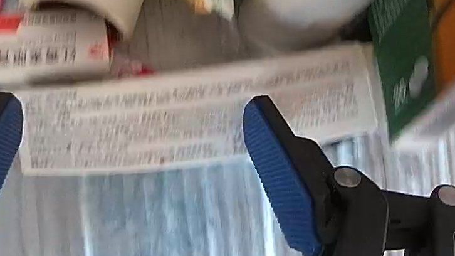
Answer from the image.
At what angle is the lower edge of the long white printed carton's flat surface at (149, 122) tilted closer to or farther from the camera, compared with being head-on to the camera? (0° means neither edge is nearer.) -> 0 deg
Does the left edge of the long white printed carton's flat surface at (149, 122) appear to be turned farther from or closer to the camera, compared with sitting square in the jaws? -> Farther from the camera
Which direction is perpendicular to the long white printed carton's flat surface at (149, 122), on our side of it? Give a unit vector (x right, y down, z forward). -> [0.10, 0.01, -0.99]
